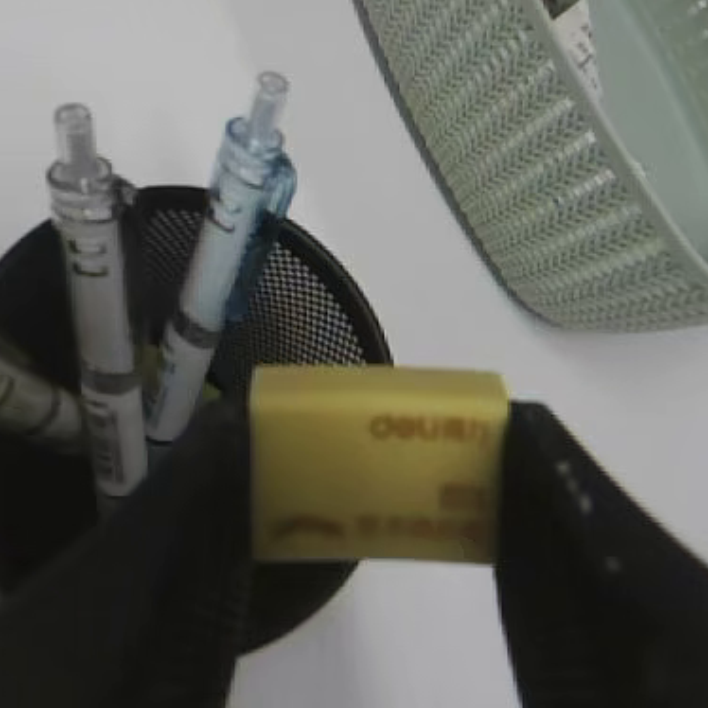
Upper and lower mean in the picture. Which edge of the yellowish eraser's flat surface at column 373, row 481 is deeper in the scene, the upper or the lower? lower
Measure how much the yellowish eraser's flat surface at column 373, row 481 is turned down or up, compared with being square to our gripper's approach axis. 14 degrees up
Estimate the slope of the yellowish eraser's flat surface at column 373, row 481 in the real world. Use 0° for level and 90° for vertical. 37 degrees
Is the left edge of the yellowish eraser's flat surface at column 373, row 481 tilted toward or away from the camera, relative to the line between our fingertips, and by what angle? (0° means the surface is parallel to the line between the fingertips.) 1 degree away
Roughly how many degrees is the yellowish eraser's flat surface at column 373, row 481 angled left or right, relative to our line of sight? 0 degrees
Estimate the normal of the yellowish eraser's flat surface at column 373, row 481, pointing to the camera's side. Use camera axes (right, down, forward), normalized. (-0.02, 0.25, -0.97)
